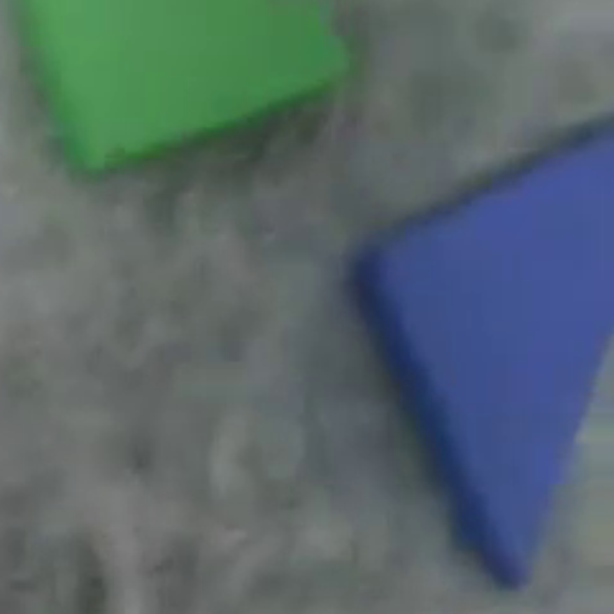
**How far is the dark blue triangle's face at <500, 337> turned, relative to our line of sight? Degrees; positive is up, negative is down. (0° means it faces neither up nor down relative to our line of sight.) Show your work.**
Normal (right, down, forward): [0.45, -0.13, -0.88]
Result: 7

